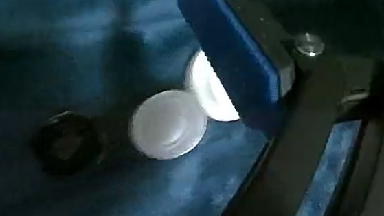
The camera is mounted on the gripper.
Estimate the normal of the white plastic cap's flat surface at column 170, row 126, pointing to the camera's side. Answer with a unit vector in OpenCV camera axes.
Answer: x=0.34, y=0.06, z=-0.94
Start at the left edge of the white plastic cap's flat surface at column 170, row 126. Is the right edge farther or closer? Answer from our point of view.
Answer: Farther.
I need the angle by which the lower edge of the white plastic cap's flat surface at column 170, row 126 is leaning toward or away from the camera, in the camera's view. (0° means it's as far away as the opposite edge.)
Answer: 6° away.
